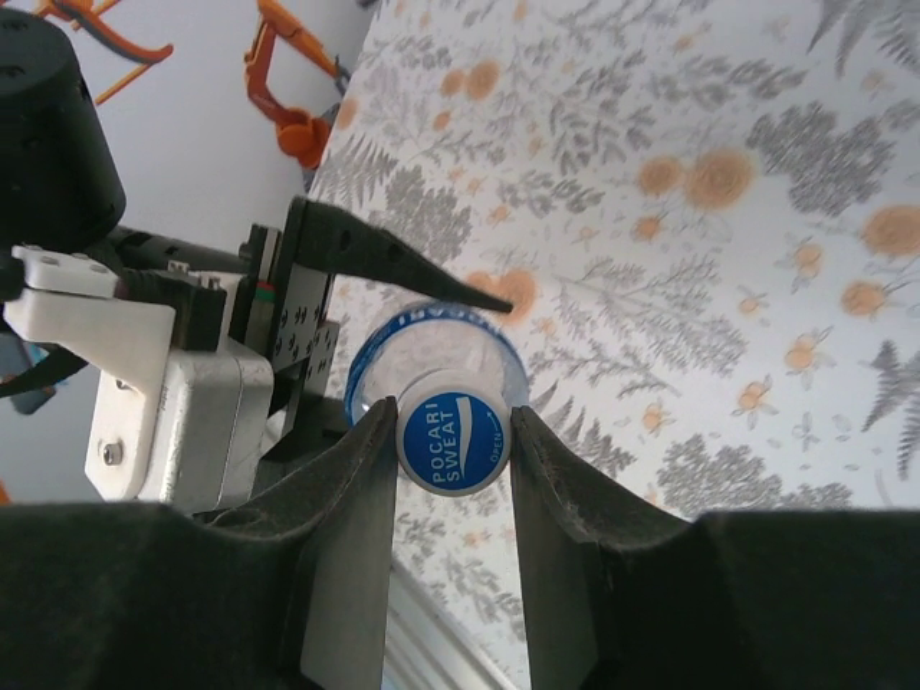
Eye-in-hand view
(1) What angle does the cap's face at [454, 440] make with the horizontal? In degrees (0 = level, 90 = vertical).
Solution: 47 degrees
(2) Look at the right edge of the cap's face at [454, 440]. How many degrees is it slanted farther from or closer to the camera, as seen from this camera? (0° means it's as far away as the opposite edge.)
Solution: farther by 2 degrees
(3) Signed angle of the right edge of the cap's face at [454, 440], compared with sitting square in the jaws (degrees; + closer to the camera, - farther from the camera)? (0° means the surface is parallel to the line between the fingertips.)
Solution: -3
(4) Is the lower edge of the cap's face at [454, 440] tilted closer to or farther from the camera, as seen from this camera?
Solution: farther
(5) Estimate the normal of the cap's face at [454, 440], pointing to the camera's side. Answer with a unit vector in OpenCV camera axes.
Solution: x=0.04, y=0.12, z=-0.99
